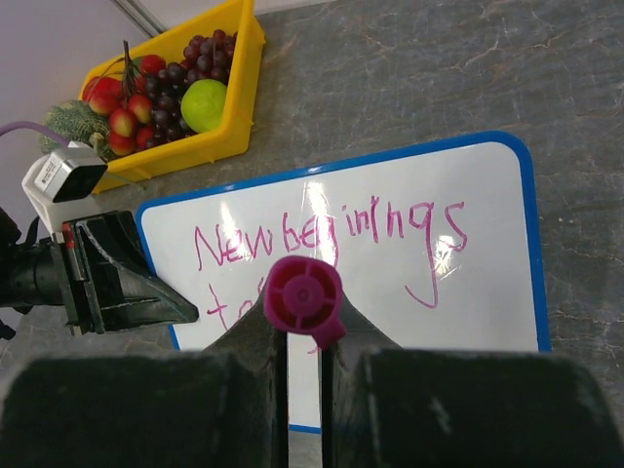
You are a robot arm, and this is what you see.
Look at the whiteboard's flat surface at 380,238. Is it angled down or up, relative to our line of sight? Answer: down
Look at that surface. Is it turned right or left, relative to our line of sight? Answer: left
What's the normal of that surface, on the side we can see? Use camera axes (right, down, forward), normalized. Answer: [-0.41, 0.25, -0.88]
